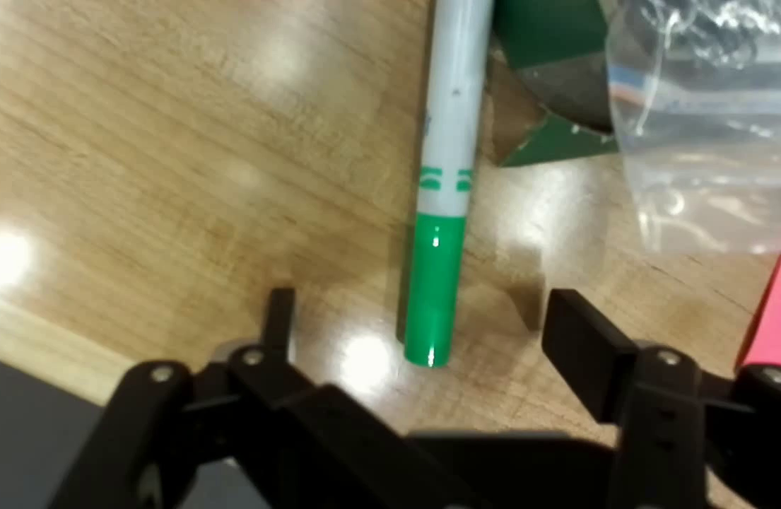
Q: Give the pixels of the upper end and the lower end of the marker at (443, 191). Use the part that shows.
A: (465, 0) and (422, 365)
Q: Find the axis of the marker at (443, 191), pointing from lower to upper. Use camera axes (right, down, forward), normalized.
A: [0.09, -0.96, -0.25]
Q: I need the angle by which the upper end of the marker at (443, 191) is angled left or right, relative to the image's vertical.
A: right by 7 deg
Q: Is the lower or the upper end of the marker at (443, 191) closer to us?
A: the upper end
